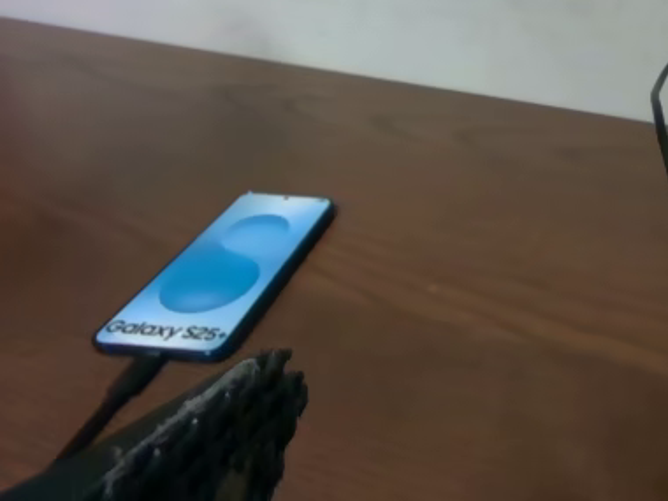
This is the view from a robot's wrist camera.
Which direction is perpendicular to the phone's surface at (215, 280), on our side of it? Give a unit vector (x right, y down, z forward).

(-0.16, -0.80, -0.58)

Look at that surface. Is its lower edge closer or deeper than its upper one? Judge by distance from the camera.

closer

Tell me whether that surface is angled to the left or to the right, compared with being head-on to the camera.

left

